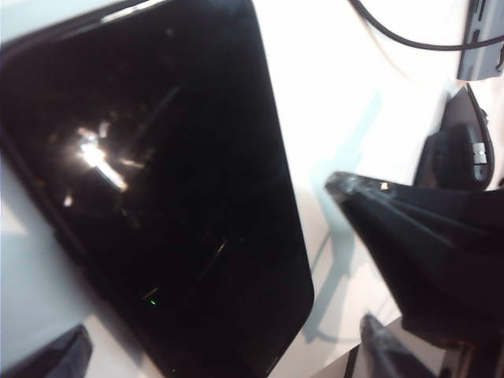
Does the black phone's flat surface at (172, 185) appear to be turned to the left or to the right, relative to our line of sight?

to the right

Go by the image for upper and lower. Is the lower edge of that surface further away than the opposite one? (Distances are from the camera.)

yes

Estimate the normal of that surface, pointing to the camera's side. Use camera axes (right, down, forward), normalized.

x=0.74, y=0.23, z=-0.63

